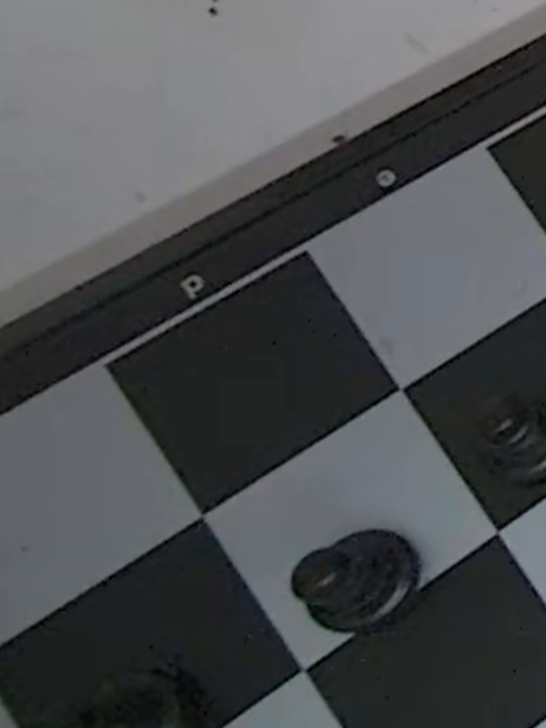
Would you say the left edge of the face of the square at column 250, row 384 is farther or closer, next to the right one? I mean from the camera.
farther
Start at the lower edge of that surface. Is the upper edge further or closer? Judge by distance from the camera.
further
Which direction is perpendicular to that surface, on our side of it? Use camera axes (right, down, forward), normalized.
[-0.34, -0.21, -0.91]
